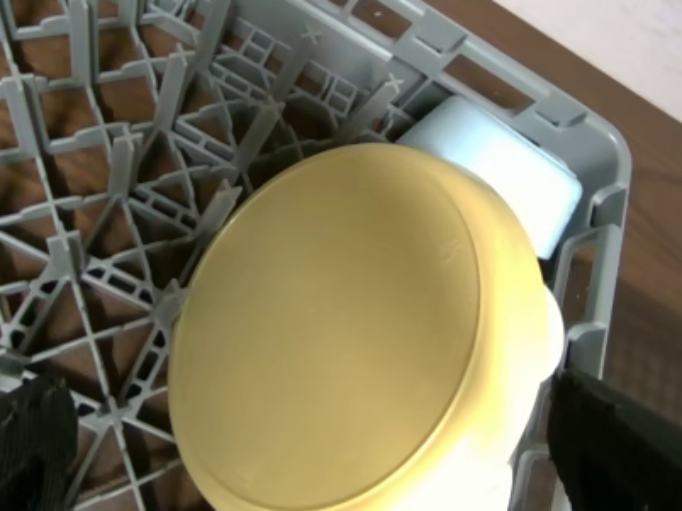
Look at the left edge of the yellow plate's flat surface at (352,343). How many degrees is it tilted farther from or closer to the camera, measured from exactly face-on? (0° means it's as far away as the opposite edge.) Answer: Farther from the camera by 31°
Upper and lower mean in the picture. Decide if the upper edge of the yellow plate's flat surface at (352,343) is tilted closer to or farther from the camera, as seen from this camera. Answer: Farther from the camera
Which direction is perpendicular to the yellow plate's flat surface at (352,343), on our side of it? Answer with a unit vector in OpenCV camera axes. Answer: x=-0.51, y=-0.40, z=-0.76
